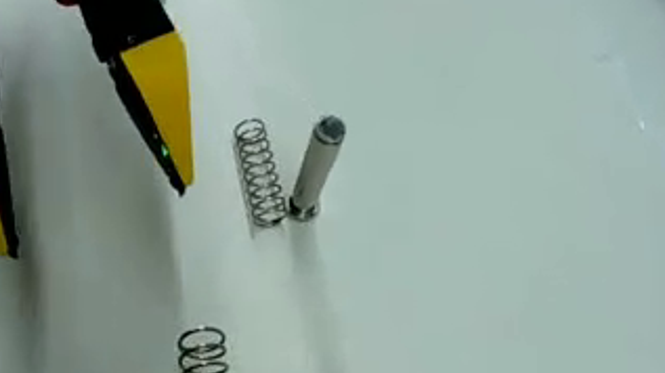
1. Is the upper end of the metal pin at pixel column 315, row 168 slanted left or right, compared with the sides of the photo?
Right.
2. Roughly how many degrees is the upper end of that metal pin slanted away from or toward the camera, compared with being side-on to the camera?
Toward by 55 deg.
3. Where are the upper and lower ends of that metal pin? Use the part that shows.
column 333, row 116 and column 296, row 219
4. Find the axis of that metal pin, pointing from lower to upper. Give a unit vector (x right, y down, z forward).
[0.24, -0.52, -0.82]
